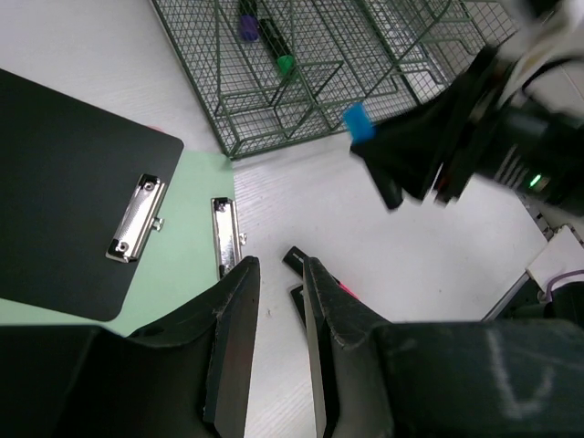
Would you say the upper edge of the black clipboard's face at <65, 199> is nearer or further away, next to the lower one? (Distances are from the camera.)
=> Further away.
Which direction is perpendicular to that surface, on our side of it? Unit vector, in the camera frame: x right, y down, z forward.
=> x=0.40, y=-0.35, z=-0.85
